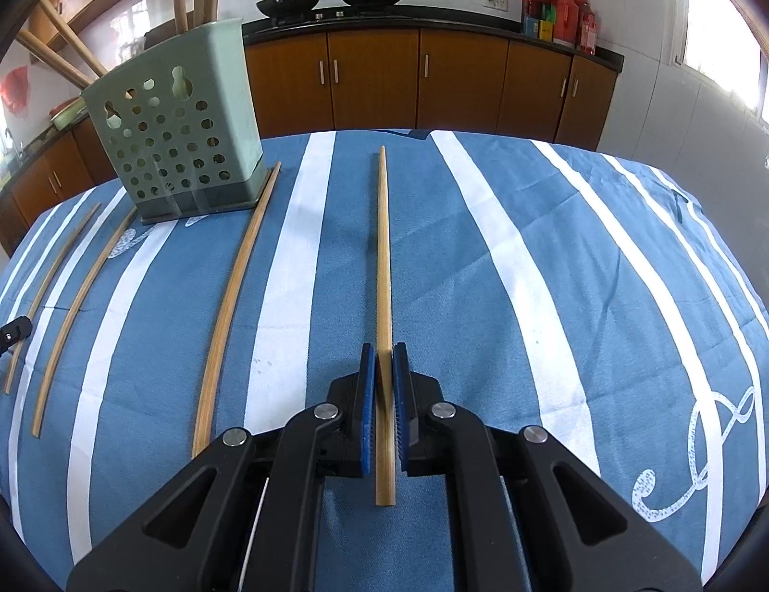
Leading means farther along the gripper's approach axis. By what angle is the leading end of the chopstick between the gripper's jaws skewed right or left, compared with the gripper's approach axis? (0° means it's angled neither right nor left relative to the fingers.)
1 deg left
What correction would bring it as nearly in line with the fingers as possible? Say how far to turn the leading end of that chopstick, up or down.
Turn it 35 deg down
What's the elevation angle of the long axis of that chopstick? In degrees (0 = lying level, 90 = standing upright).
0 deg
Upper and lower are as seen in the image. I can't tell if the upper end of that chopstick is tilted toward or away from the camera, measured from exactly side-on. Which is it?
Away from the camera
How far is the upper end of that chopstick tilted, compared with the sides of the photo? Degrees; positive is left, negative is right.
1
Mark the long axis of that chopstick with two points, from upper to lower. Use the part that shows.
x=382, y=146 and x=386, y=505
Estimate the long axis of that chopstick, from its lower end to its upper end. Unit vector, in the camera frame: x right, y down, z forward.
(-0.01, -0.80, 0.60)
